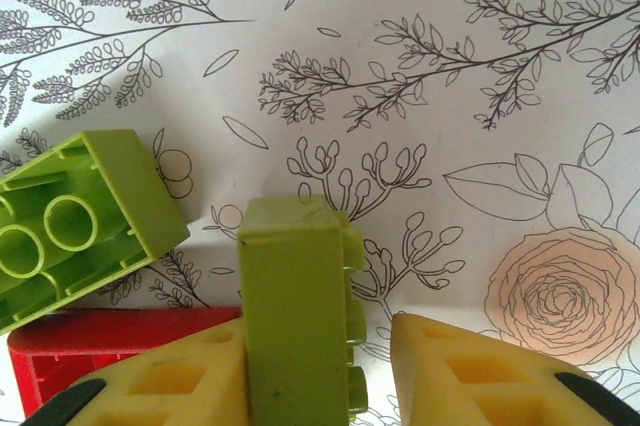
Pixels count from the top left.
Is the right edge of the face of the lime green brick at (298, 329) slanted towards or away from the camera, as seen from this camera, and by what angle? 3° towards the camera
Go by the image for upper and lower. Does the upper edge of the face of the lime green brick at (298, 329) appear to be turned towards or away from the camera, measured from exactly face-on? towards the camera
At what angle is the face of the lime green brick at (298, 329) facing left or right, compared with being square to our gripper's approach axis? 0°
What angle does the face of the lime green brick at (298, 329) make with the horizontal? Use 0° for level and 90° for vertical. 7°
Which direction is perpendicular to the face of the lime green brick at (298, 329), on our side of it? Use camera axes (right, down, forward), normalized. (0.00, 0.23, -0.97)
